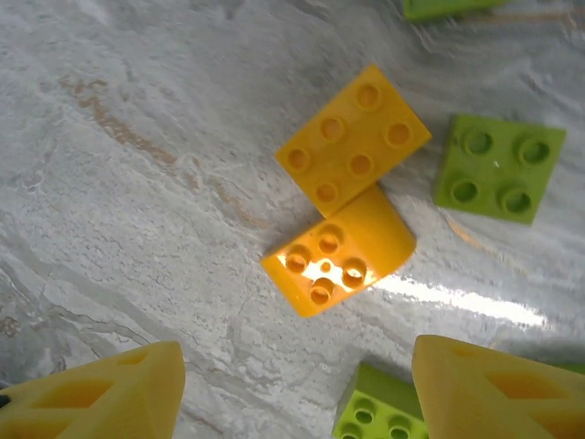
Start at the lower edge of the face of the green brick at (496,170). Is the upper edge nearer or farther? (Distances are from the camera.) nearer
